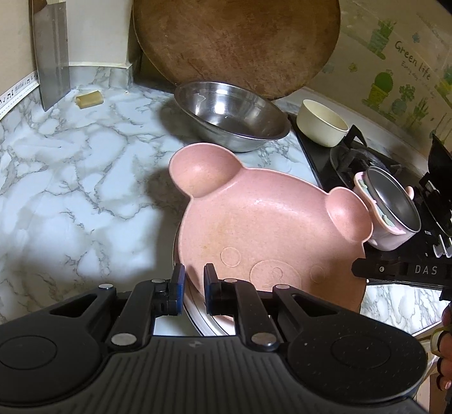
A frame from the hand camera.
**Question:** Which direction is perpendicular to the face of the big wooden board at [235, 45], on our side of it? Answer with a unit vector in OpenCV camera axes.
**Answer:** [0.13, 0.81, -0.57]

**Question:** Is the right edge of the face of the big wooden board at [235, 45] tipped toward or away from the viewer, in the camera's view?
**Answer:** away

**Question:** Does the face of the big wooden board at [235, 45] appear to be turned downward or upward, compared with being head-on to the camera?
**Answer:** down

